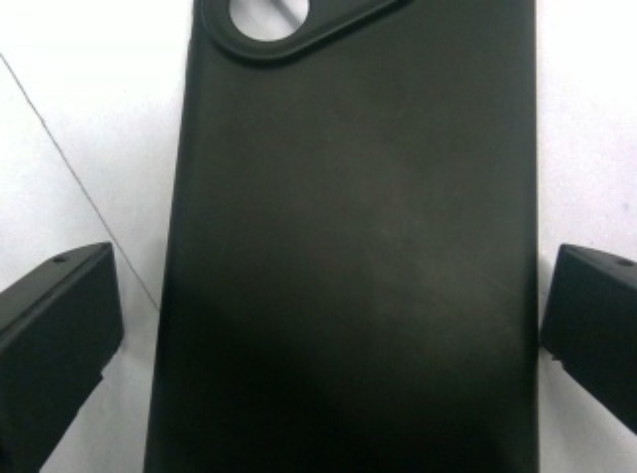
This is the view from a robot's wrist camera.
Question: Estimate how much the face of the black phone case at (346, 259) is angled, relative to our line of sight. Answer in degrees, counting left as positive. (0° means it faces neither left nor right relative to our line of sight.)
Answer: -6

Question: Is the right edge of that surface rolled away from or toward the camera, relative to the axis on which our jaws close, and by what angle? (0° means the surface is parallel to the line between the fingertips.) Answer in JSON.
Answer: {"direction": "toward", "degrees": 2}

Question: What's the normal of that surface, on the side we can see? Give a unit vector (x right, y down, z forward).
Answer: x=0.04, y=-0.10, z=-0.99

